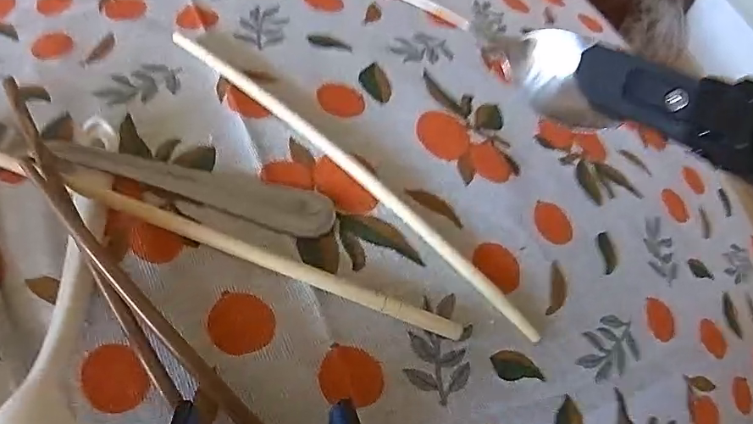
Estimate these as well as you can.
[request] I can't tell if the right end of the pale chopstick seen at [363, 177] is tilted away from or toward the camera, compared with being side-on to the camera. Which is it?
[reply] toward
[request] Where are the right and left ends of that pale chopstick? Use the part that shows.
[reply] [539, 340] and [174, 31]
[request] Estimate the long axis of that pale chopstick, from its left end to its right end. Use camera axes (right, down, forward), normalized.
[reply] [0.74, 0.65, -0.17]
